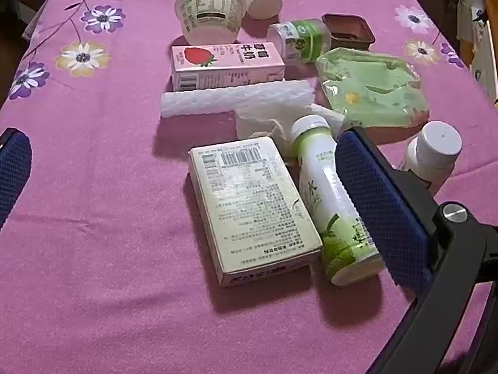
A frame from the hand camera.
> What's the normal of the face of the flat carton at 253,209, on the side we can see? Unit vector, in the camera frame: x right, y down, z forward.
x=0.12, y=-0.57, z=-0.81
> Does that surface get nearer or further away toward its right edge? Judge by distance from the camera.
further away
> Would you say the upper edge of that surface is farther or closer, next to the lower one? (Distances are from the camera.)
farther
